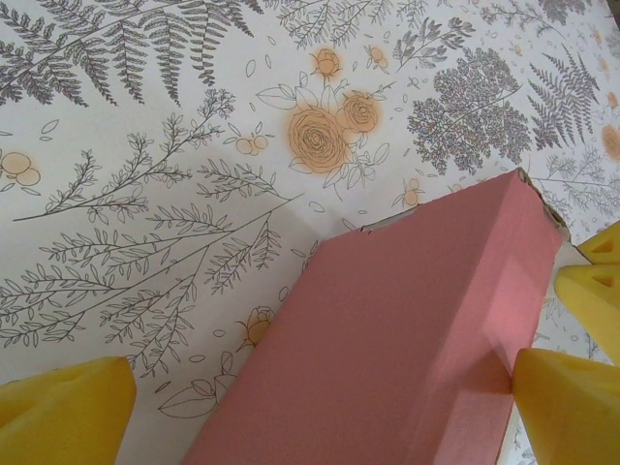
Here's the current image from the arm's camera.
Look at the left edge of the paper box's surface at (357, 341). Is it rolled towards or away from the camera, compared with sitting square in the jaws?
away from the camera
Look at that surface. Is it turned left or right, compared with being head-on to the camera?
left
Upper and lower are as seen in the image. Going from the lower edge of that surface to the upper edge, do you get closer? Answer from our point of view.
no
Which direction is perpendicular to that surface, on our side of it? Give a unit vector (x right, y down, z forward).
(-0.74, -0.63, -0.23)
